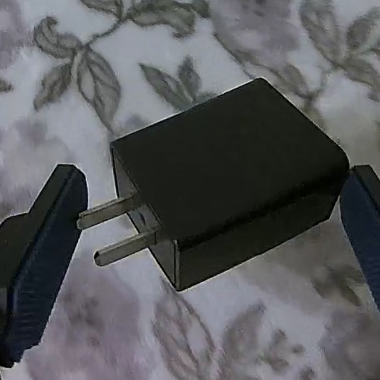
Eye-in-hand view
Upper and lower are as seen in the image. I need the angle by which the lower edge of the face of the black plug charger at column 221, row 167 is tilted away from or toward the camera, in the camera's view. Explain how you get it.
Normal (right, down, forward): x=-0.05, y=-0.42, z=-0.91
Result: 28° toward
